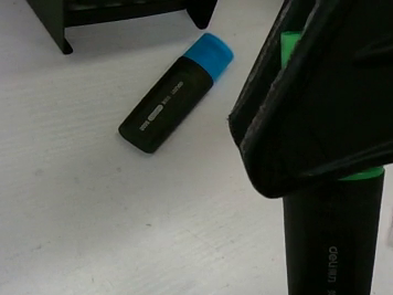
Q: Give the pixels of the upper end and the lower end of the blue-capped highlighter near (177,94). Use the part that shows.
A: (224,42) and (132,145)
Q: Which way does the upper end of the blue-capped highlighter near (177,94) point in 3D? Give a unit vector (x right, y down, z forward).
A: x=0.54, y=-0.68, z=0.50
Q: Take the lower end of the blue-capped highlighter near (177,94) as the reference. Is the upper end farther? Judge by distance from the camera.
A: yes
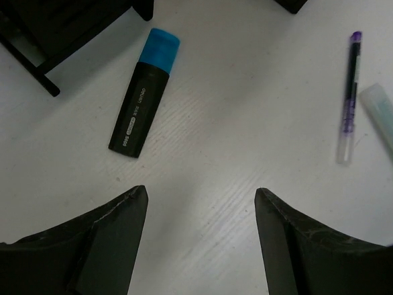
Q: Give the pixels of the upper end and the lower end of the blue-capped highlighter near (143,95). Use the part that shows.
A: (166,32) and (122,154)
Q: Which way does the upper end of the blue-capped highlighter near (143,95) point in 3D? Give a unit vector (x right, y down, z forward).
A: x=0.31, y=-0.94, z=0.15
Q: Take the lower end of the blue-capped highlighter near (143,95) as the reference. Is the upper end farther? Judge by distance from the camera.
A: yes
